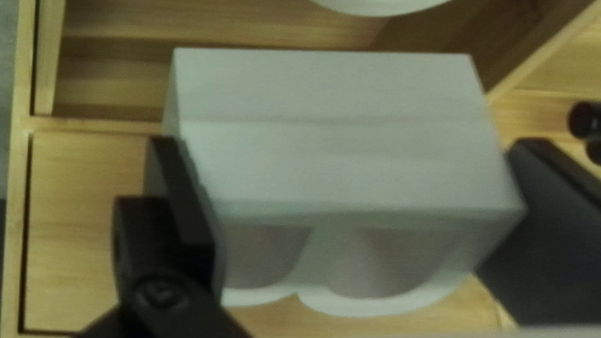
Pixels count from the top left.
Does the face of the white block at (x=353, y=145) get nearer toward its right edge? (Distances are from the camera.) No.
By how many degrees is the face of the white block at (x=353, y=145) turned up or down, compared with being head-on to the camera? 38 degrees up.
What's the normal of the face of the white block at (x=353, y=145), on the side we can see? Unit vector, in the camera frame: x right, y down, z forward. x=0.24, y=-0.56, z=-0.79
